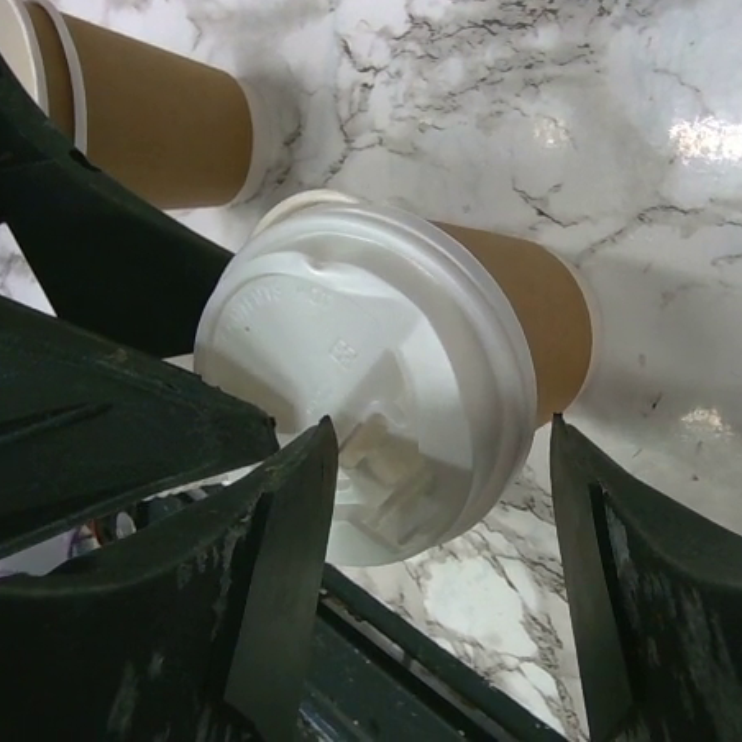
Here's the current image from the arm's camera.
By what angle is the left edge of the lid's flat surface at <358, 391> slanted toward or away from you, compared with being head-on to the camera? 37° away
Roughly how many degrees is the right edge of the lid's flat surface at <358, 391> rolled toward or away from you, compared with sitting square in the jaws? 26° toward
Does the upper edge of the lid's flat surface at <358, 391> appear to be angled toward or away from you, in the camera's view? Toward
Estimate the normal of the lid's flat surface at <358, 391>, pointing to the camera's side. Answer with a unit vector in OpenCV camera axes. x=-0.56, y=0.25, z=-0.79
